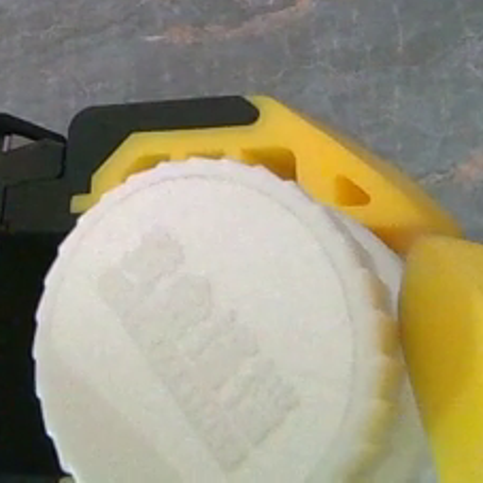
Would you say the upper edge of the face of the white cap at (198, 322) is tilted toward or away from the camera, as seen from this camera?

Away

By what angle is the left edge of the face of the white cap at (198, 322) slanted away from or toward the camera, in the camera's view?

Away by 19 degrees

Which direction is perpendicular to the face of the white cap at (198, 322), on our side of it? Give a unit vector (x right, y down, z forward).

x=-0.28, y=-0.24, z=-0.93

